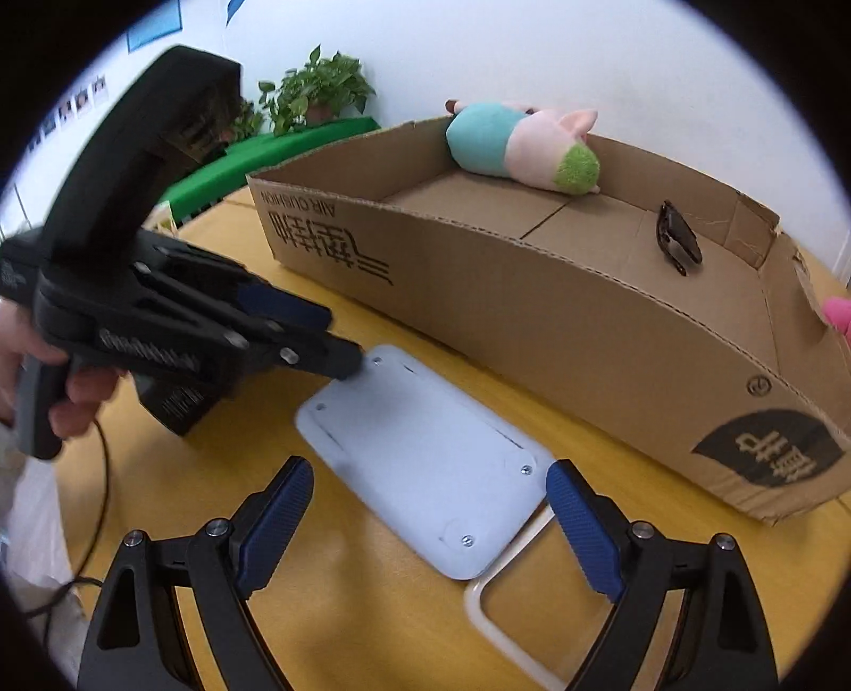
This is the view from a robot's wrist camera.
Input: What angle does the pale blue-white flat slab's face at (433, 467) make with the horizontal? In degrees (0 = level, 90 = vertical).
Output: 3 degrees
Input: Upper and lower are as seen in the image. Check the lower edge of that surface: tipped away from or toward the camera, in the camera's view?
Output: Toward the camera
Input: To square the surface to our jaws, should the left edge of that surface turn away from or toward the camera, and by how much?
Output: Turn it 5 degrees toward the camera
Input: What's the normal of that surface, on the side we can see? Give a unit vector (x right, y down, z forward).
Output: x=-0.08, y=-0.63, z=-0.77
